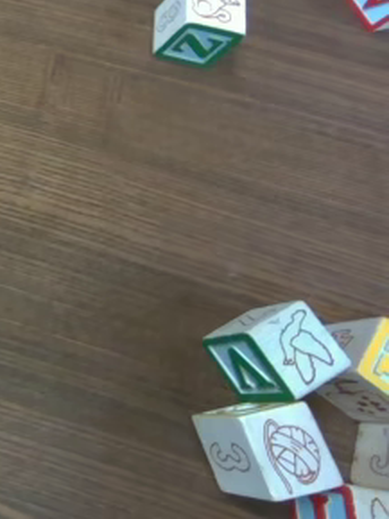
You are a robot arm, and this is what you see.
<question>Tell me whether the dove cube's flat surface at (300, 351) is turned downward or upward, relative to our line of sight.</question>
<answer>Up</answer>
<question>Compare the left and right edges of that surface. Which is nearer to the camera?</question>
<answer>Left</answer>
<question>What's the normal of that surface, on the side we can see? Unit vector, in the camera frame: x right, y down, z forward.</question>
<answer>x=0.55, y=-0.27, z=-0.79</answer>
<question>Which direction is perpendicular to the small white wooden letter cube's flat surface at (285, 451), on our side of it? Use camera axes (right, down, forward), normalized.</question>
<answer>x=0.56, y=-0.27, z=-0.79</answer>
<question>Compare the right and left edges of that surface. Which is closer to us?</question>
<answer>Left</answer>
